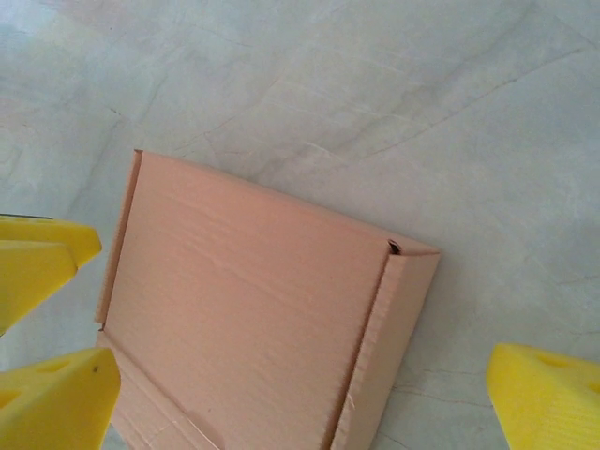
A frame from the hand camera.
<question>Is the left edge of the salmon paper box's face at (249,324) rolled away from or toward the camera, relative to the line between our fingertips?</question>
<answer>away from the camera</answer>
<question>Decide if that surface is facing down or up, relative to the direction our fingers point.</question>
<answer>up</answer>
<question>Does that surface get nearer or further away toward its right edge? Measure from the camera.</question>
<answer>nearer</answer>
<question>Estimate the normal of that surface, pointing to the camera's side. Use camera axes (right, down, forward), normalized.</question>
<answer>[-0.55, -0.07, -0.83]</answer>
